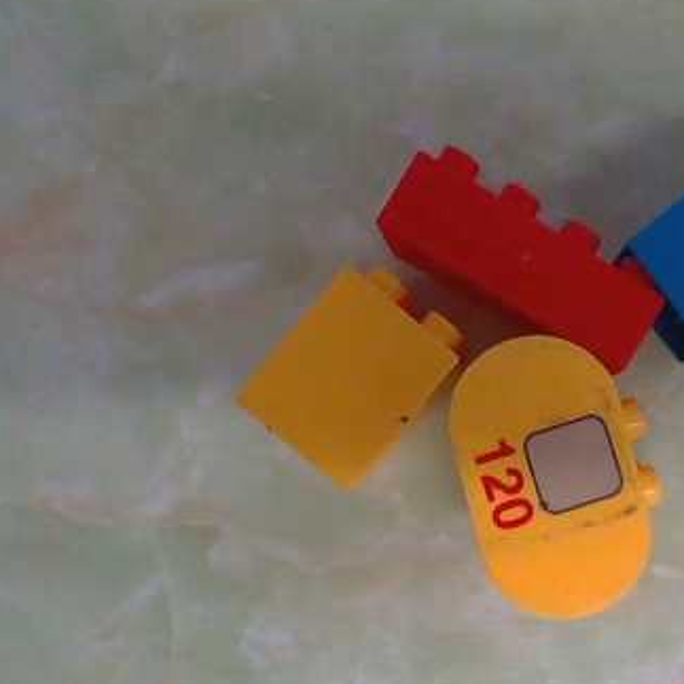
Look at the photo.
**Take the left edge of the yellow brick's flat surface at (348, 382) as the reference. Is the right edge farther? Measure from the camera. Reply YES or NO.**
NO

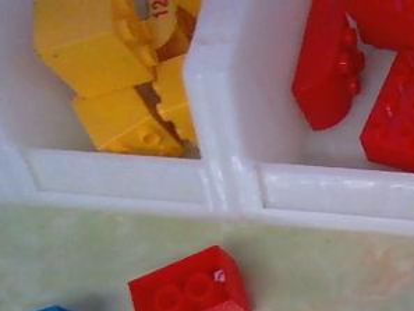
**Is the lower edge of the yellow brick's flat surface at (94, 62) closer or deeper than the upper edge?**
deeper

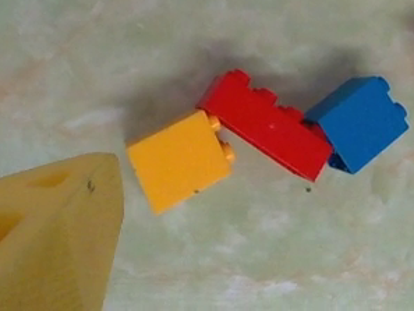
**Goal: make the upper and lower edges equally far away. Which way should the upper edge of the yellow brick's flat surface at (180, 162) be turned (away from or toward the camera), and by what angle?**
turn it away from the camera by 6 degrees

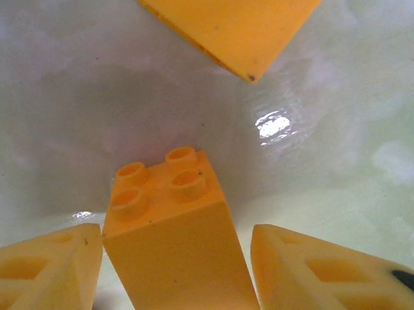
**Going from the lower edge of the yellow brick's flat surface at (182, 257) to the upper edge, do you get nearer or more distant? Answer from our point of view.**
nearer

